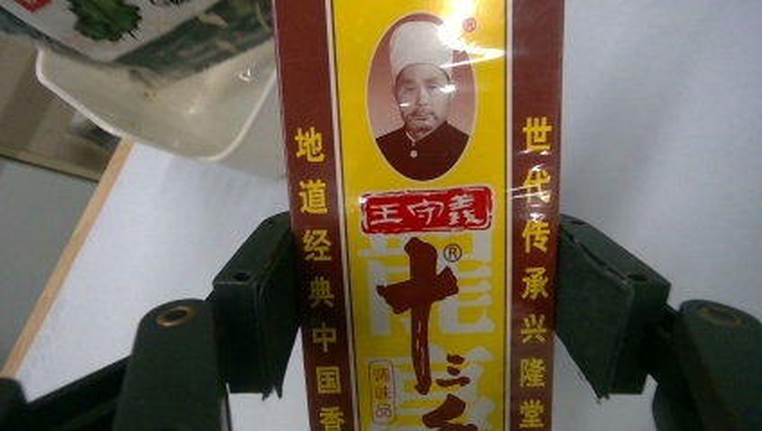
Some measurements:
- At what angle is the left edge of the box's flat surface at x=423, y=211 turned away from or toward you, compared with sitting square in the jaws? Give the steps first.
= Normal (right, down, forward): x=-0.02, y=0.17, z=-0.99
Line between the fingertips: x=1.00, y=0.00, z=0.00
Result: Away by 1°
